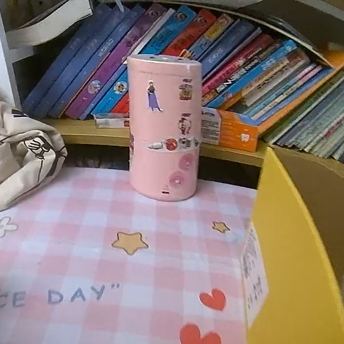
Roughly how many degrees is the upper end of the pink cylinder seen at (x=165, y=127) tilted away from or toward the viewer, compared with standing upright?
Away from the viewer by 1°

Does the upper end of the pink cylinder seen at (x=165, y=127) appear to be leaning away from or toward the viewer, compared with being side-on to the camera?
Toward the viewer

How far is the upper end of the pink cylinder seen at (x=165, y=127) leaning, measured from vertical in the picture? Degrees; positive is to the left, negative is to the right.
-2

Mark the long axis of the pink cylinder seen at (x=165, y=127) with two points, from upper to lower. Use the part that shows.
(x=165, y=55) and (x=160, y=200)

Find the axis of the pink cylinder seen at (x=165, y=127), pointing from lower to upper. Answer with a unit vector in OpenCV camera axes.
x=0.12, y=-0.90, z=-0.42

